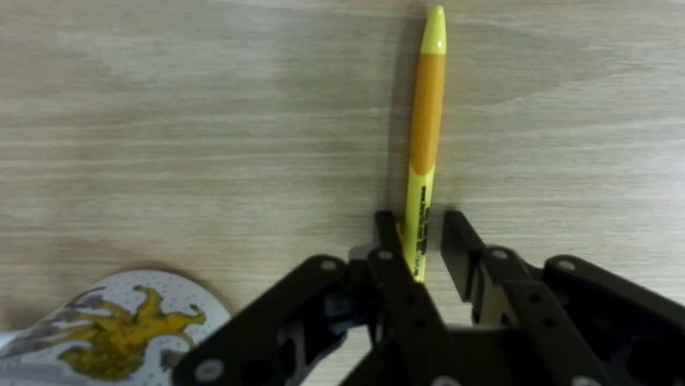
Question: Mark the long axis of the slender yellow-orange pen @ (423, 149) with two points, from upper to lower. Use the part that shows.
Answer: (436, 5) and (412, 281)

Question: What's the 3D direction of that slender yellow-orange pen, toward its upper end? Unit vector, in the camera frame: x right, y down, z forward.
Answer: (0.02, -0.95, -0.31)

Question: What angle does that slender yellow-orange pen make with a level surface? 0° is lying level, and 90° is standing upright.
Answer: 2°.

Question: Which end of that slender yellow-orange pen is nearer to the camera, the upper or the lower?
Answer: The upper end.

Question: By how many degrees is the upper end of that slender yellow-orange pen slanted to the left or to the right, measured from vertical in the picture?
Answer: To the right by 5°.

